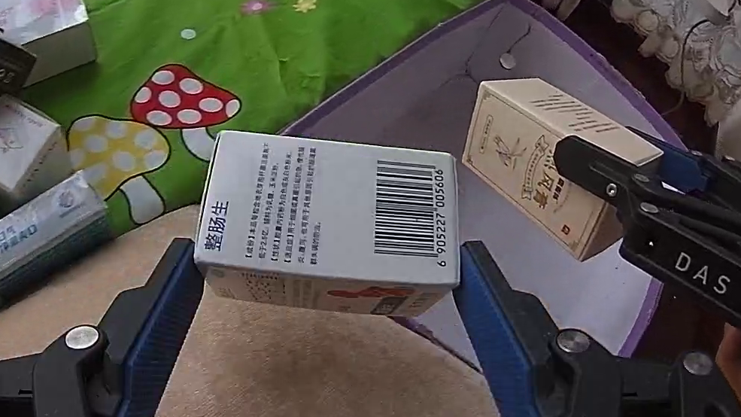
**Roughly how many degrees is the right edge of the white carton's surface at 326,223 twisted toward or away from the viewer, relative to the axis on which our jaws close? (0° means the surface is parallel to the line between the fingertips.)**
2° away from the viewer

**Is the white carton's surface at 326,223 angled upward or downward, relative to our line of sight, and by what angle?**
22° upward

